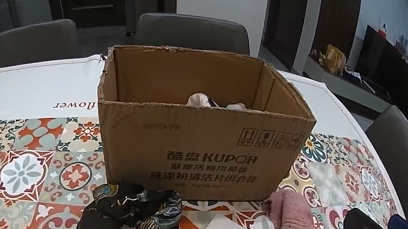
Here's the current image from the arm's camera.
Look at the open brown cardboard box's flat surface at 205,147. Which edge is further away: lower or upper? Lower.
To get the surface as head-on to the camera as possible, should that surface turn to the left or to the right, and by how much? Turn it 13 degrees left.
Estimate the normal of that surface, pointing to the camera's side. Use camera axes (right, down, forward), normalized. x=0.17, y=0.61, z=-0.78
